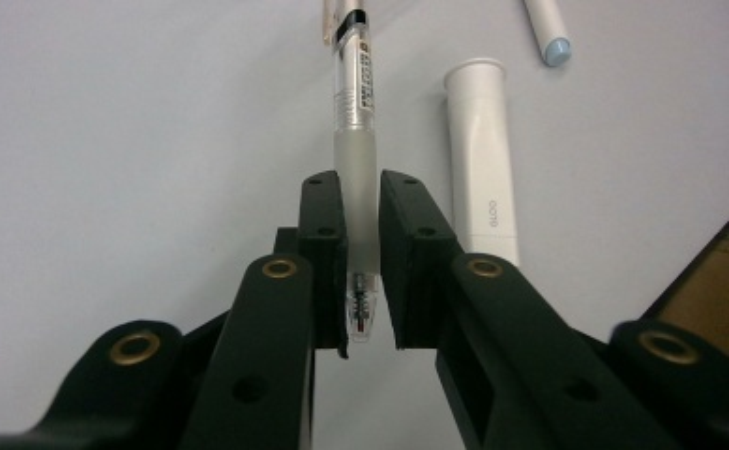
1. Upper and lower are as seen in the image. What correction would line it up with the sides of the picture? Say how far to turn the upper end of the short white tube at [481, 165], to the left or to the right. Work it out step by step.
Ends: upper [473, 59]; lower [489, 266]
Result: turn it 4° right
